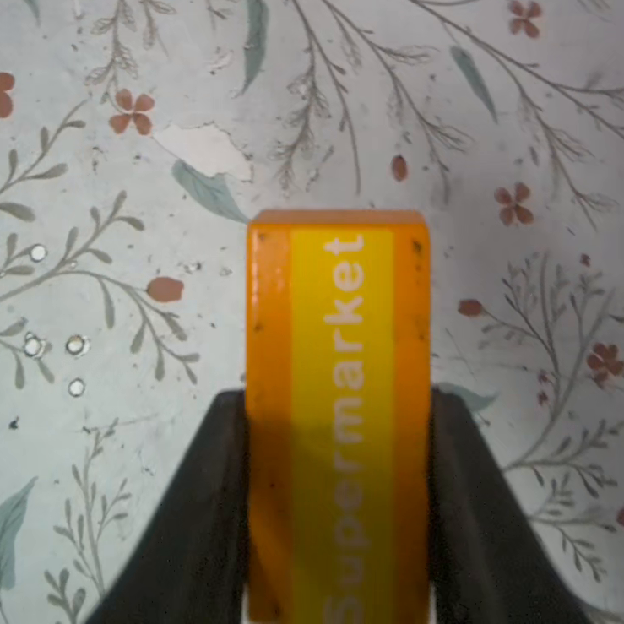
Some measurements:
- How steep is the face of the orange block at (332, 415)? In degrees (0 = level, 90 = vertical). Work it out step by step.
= Normal (right, down, forward): x=-0.06, y=0.24, z=-0.97
Up: x=0.06, y=0.20, z=-0.98
Result: 7°
